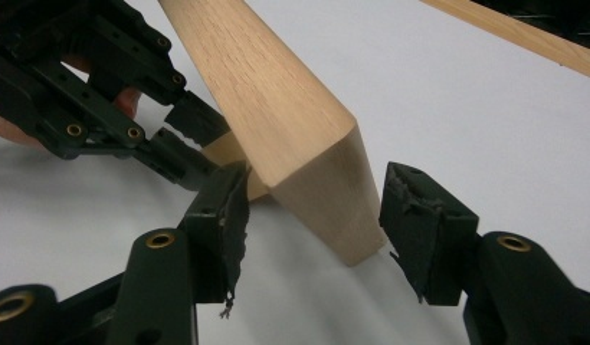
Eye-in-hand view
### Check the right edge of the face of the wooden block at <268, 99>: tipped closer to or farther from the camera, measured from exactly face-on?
closer

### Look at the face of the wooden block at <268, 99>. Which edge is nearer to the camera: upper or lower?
lower

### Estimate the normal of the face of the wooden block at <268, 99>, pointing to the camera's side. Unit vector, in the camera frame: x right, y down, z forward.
x=-0.26, y=-0.39, z=-0.88

